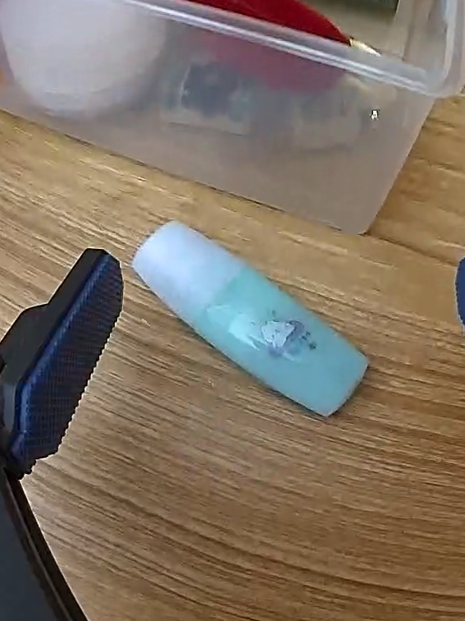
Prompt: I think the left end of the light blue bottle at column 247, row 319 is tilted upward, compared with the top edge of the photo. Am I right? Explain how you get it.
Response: Ends: left column 150, row 235; right column 349, row 396
Result: Yes.

